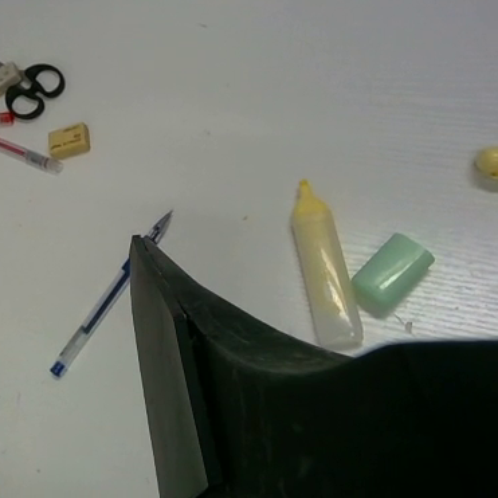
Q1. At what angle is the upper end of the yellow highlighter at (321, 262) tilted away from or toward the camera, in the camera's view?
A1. Away by 18 degrees.

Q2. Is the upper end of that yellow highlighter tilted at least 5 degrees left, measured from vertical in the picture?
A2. Yes.

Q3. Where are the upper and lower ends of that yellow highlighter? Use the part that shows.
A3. (300, 180) and (343, 349)

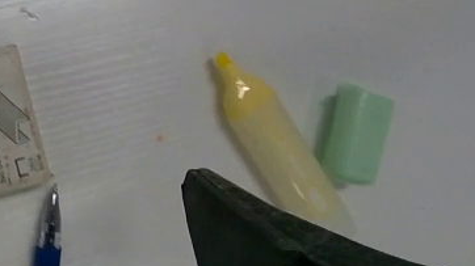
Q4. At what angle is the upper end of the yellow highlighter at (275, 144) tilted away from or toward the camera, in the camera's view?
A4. Toward by 24 degrees.

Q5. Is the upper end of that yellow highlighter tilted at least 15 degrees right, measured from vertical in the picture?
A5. No.

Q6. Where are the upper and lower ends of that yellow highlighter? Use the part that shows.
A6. (219, 54) and (337, 242)

